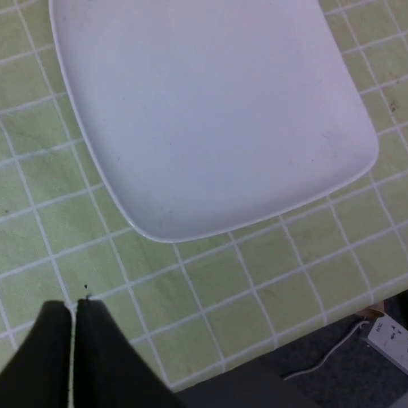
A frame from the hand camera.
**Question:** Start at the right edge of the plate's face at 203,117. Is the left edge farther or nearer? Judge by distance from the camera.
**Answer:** nearer

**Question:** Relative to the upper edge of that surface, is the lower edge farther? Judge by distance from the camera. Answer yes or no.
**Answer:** no

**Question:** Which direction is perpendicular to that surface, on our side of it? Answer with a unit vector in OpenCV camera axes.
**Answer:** [0.43, -0.18, -0.89]

